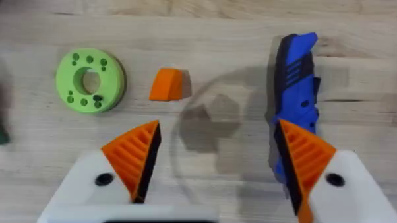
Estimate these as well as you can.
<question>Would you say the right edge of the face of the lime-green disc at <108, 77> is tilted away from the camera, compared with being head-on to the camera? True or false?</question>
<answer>False</answer>
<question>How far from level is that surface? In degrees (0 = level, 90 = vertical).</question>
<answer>1°</answer>
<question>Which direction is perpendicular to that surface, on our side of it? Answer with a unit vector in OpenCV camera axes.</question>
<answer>x=-0.09, y=0.07, z=-0.99</answer>
